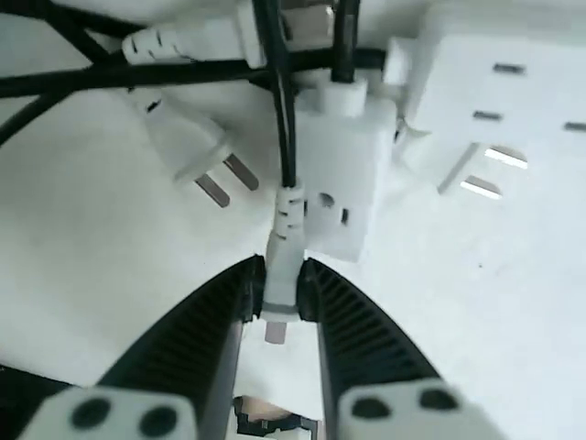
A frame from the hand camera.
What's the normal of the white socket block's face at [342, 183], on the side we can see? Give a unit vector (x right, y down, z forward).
x=-0.31, y=0.54, z=-0.78

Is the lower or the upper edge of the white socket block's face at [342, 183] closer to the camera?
Upper.

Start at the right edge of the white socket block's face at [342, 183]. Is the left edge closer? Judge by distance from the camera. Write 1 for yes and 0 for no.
0

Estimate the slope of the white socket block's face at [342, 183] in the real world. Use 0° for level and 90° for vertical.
15 degrees.

